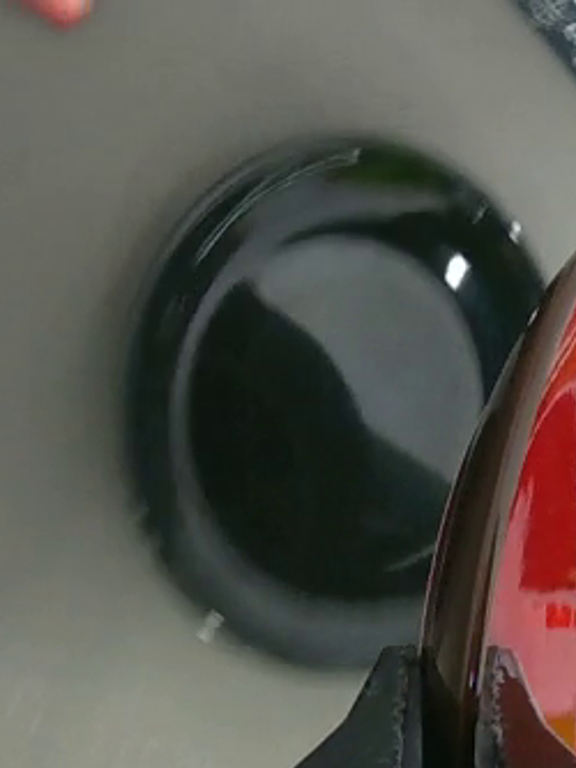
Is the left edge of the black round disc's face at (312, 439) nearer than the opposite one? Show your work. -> Normal (right, down, forward): x=0.53, y=0.01, z=-0.85
Result: yes
